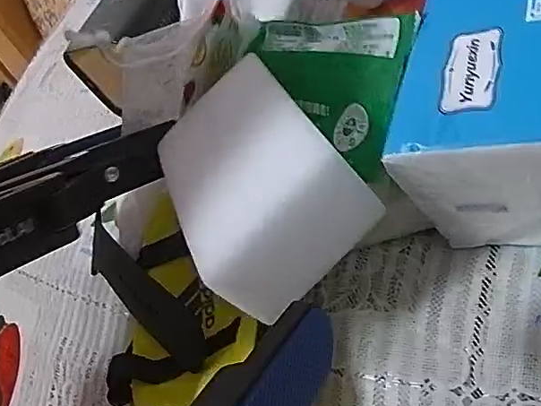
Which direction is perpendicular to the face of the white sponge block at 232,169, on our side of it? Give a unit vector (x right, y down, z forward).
[-0.59, -0.45, -0.67]

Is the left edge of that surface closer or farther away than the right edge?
Farther away.

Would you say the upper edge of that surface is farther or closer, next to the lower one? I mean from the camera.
Farther.

